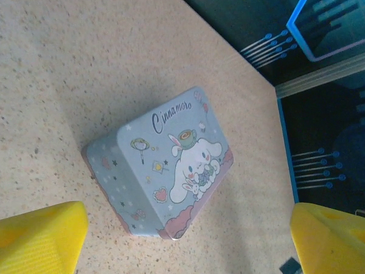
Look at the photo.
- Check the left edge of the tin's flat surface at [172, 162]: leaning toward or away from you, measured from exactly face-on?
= toward me
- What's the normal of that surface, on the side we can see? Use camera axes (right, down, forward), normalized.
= [0.73, -0.23, -0.64]
